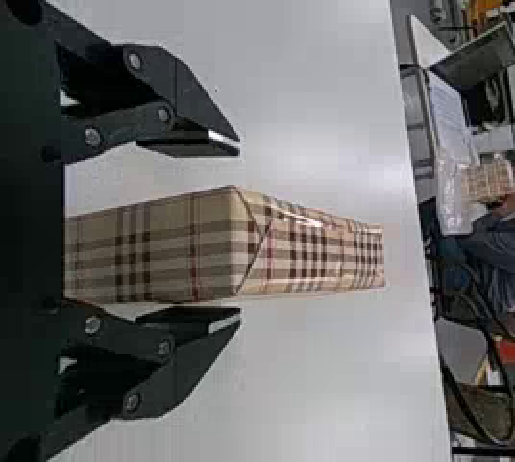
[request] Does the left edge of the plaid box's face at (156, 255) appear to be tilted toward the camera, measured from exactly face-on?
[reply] No.
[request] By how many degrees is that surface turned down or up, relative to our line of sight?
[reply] Down by 4 degrees.
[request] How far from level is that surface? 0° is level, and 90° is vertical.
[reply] 88 degrees.
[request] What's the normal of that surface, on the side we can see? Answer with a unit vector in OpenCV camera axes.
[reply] x=-0.64, y=0.00, z=-0.77
